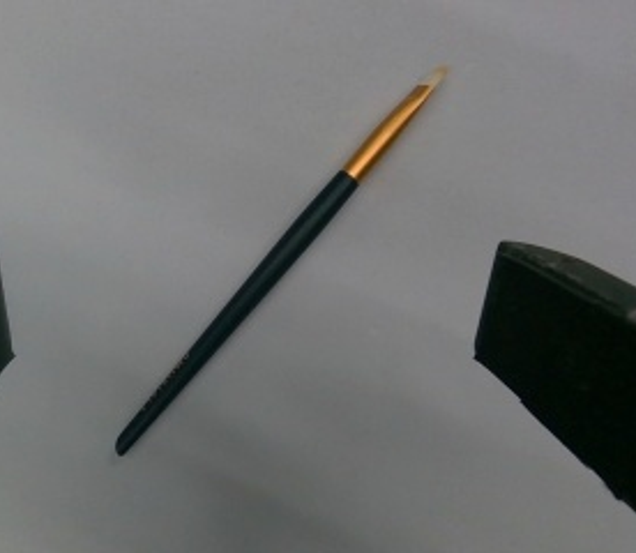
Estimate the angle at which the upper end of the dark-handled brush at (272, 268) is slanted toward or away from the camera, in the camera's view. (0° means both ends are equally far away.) 1° away
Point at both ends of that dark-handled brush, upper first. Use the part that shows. (440, 68) and (116, 452)
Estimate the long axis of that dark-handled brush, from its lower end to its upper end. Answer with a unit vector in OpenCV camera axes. [0.64, -0.77, 0.07]
